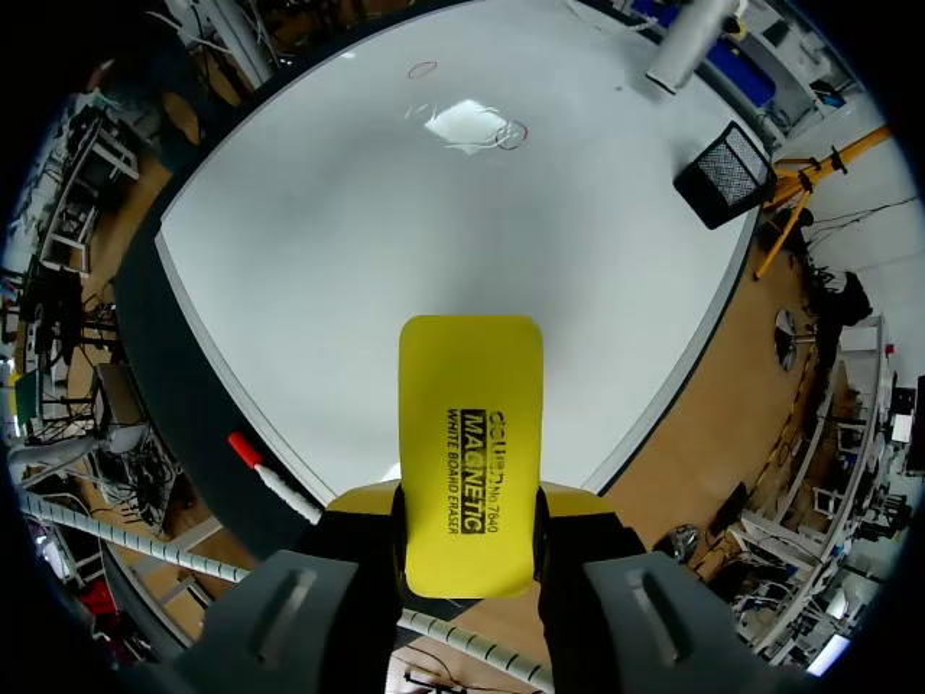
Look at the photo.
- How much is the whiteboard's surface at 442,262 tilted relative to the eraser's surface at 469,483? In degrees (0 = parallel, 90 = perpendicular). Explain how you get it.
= Normal (right, down, forward): (0.02, -0.07, -1.00)
Other normal: (0.04, -0.20, -0.98)
Result: 8°.
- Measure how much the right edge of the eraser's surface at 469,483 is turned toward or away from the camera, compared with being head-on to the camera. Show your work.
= Normal (right, down, forward): (0.04, -0.20, -0.98)
Result: Away by 4°.
